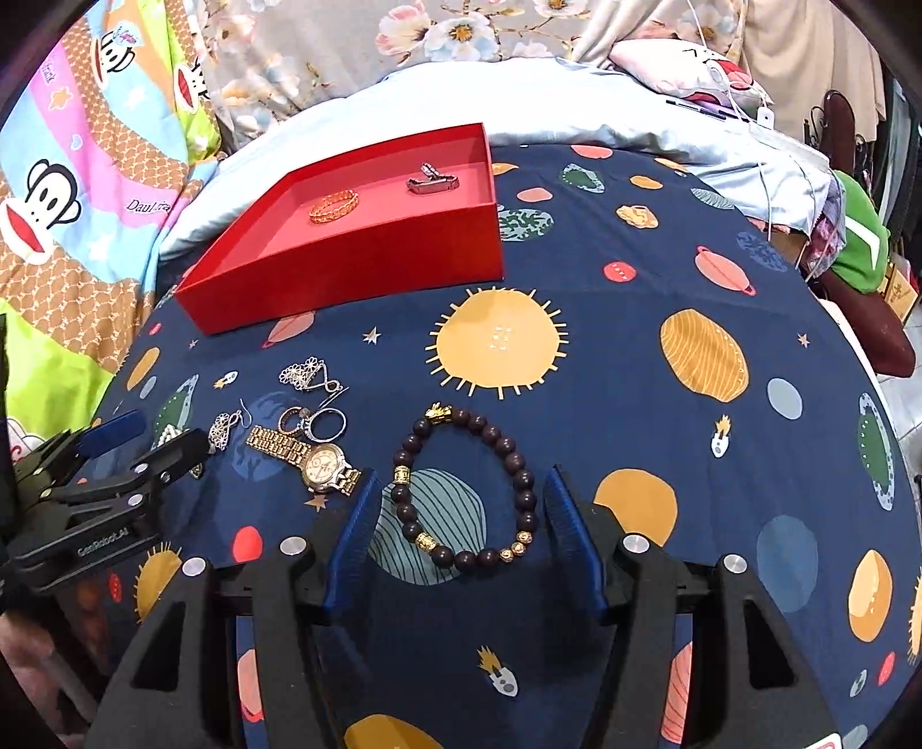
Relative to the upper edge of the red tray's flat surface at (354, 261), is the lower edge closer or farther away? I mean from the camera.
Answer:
Farther away.
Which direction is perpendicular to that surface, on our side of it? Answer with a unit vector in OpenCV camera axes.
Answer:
x=-0.02, y=0.80, z=-0.60
